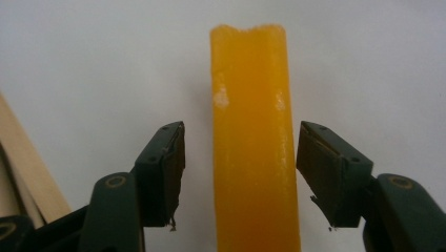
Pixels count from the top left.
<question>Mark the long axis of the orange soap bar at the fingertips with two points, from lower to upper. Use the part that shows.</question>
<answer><260, 251> and <245, 23></answer>
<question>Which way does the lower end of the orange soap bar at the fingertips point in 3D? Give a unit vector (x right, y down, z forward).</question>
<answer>[0.05, 0.99, -0.14]</answer>
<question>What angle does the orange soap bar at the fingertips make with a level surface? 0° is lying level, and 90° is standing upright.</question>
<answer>3°</answer>
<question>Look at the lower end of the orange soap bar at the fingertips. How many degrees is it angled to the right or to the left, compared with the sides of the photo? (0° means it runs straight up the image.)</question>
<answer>Right by 4°</answer>
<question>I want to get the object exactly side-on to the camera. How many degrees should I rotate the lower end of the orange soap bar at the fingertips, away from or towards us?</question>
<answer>Turn it away from us by 7°</answer>
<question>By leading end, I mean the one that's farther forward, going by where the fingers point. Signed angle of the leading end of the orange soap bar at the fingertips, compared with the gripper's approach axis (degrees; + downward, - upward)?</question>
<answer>-64</answer>
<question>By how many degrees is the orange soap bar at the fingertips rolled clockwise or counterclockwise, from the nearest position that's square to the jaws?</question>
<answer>CCW by 3°</answer>
